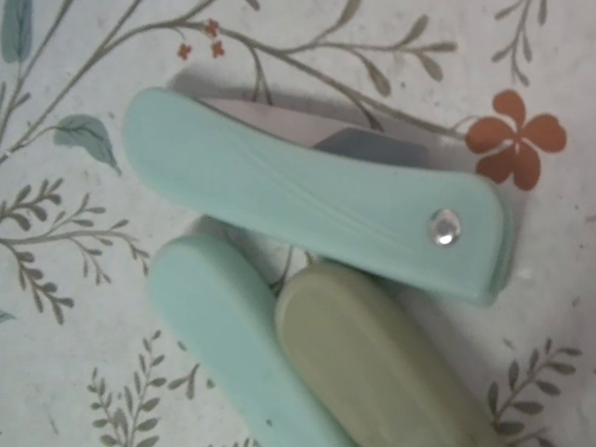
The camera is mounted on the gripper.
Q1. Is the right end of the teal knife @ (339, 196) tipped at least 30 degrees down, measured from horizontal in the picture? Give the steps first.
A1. Ends: right (512, 255); left (122, 123)
Result: nope

